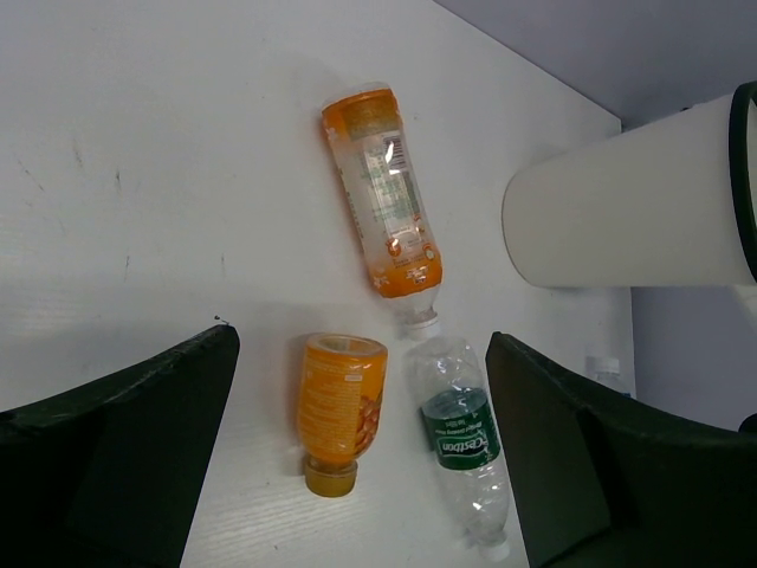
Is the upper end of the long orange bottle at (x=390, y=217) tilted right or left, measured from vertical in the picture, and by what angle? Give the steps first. Ends: upper (x=351, y=89); lower (x=426, y=336)
Result: 17 degrees left
